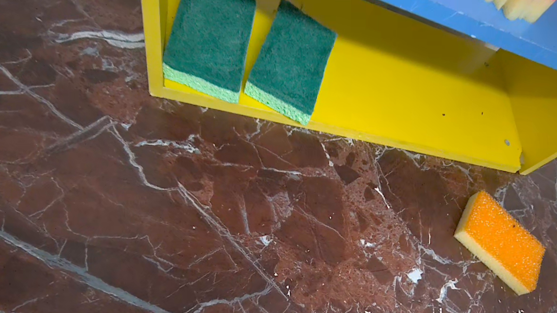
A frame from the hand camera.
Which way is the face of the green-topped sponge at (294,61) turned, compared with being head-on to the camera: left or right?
Right.
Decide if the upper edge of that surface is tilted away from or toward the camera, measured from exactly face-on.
Away.
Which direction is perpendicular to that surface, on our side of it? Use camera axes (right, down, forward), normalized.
x=0.31, y=-0.55, z=-0.77
